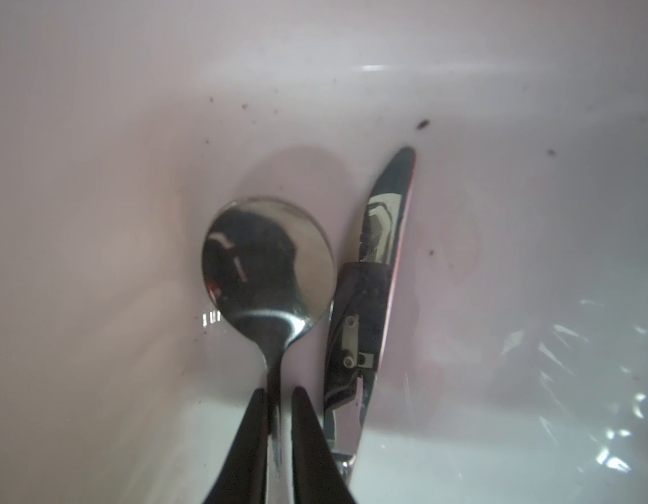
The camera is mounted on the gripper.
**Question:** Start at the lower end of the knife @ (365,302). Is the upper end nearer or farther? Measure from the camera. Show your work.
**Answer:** Ends: upper (398,146); lower (329,476)
Axis, lower to upper (right, down, forward): (0.16, -0.94, -0.29)
Result: nearer

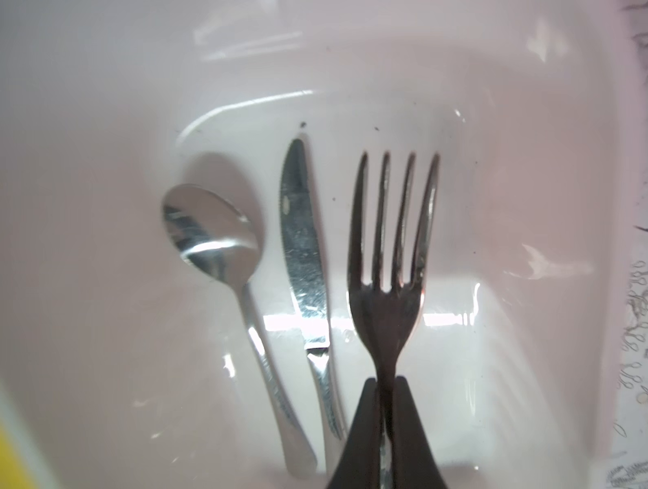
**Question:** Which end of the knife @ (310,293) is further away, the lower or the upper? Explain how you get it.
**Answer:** Ends: lower (338,471); upper (285,139)
Axis, upper to lower (right, down, forward): (0.14, 0.95, 0.28)
Result: the lower end

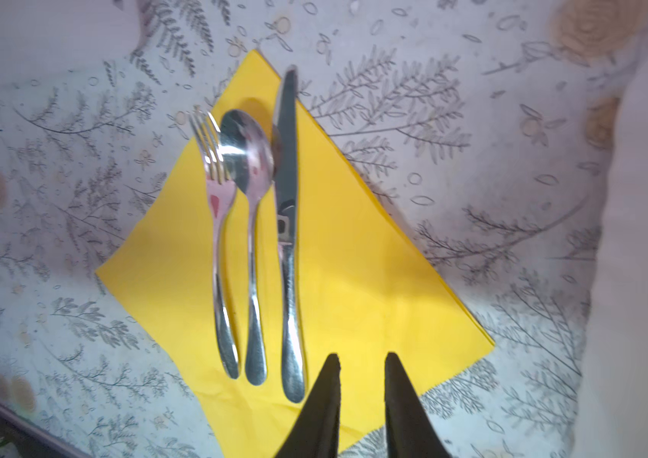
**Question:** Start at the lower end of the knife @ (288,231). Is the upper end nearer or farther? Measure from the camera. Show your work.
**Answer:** Ends: upper (284,64); lower (293,403)
Axis, lower to upper (right, down, forward): (-0.01, -0.99, -0.14)
Result: nearer

